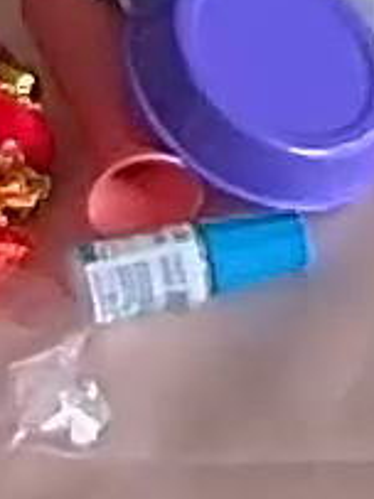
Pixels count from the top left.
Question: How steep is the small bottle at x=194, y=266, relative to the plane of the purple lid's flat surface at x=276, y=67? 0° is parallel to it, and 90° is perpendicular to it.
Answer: 23°.

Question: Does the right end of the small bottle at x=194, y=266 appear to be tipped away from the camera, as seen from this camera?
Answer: Yes.

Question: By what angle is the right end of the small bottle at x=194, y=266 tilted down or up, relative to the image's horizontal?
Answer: Up by 14°.

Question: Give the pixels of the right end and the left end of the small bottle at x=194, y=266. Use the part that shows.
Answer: x=309, y=237 and x=79, y=294

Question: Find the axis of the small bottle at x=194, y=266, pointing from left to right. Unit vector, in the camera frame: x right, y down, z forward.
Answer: [0.96, -0.24, 0.14]

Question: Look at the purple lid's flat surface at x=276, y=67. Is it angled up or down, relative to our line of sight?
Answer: Up.

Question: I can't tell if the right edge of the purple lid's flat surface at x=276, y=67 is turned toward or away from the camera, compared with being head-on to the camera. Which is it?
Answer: Away from the camera.

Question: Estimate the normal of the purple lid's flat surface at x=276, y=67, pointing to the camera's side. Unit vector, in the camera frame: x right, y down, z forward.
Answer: [0.41, -0.46, -0.79]

